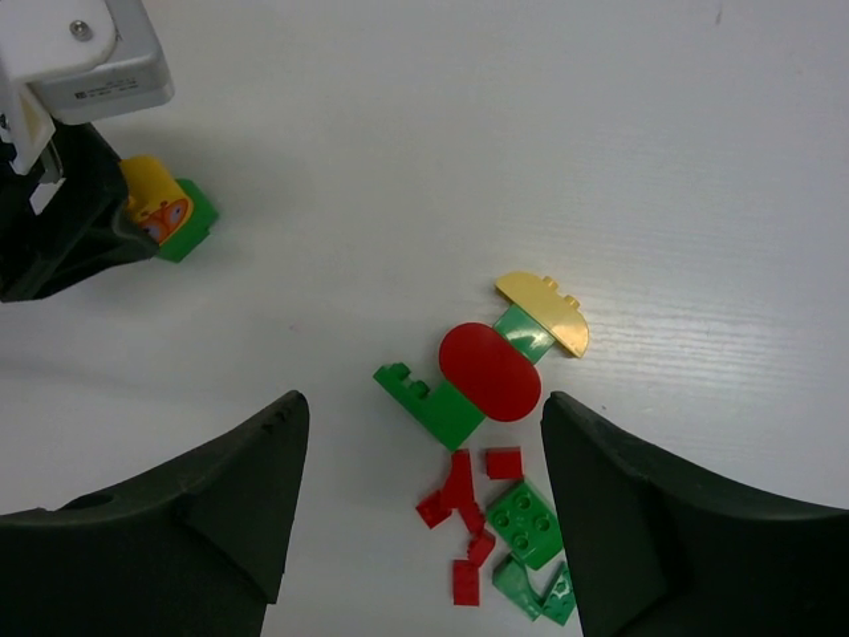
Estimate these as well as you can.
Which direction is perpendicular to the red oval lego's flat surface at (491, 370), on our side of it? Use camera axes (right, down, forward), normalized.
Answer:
x=-0.15, y=-0.05, z=-0.99
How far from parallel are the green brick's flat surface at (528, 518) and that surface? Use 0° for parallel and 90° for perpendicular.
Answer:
2°.
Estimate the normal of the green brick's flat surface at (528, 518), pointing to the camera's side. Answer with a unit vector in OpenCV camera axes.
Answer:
x=-0.17, y=-0.09, z=-0.98
